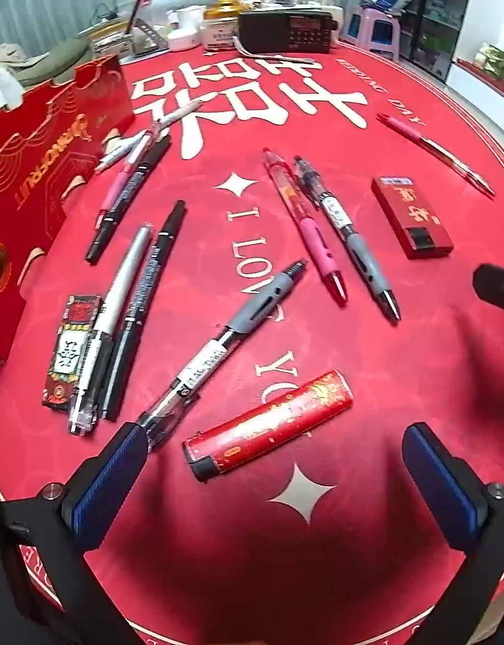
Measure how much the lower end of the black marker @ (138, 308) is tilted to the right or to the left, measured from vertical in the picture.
left by 19°
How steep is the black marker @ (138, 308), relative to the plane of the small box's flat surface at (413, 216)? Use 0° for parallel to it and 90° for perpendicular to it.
1°
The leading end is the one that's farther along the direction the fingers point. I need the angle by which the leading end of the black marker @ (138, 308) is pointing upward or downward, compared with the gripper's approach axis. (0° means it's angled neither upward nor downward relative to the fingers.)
up by 53°
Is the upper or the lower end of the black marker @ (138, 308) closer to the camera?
lower
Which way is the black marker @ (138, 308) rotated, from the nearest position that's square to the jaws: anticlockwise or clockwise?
clockwise
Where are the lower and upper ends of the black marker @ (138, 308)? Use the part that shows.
(106, 419) and (182, 201)
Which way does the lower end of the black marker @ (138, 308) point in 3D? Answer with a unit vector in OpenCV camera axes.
x=-0.18, y=0.90, z=-0.40
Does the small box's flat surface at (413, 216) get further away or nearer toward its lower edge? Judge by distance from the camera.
nearer
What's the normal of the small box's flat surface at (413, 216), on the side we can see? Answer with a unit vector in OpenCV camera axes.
x=-0.10, y=-0.40, z=-0.91
